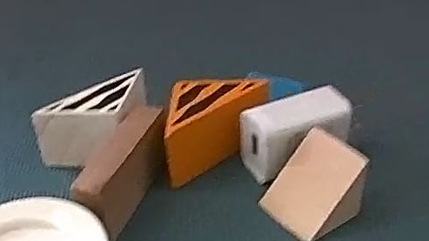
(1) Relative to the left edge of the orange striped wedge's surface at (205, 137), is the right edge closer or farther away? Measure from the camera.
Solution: Farther away
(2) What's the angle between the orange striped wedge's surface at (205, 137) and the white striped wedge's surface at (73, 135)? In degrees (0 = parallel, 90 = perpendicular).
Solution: 53 degrees
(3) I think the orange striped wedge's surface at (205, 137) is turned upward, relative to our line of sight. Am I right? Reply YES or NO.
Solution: NO
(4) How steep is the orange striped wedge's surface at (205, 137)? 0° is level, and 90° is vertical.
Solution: 89 degrees
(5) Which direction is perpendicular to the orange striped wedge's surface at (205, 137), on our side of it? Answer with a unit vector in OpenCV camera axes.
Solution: x=0.67, y=0.36, z=-0.65
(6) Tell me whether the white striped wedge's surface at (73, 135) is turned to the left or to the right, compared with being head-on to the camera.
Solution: To the left
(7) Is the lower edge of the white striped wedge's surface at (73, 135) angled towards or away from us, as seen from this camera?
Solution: Away from us
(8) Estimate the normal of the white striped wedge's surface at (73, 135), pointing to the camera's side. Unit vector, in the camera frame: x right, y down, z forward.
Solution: x=-0.19, y=0.53, z=-0.83
